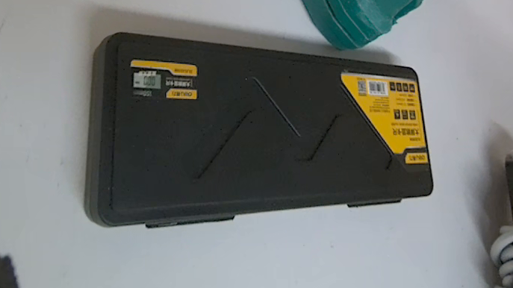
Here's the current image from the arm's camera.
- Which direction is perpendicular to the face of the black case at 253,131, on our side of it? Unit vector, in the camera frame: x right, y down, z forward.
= [0.56, -0.09, -0.82]
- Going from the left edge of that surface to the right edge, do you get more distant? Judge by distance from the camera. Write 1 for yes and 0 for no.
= 1
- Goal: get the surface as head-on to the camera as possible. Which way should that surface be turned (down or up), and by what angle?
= Turn it 7° down
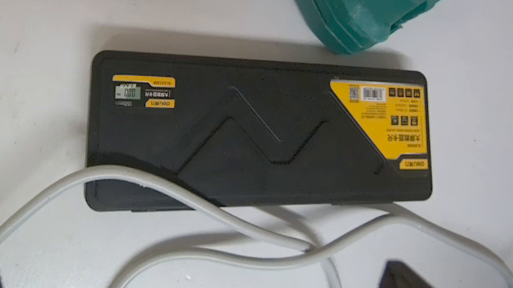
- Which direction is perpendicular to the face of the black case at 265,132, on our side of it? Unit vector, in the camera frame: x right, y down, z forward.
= [0.41, 0.07, -0.91]
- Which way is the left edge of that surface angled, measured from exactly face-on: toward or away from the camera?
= Toward
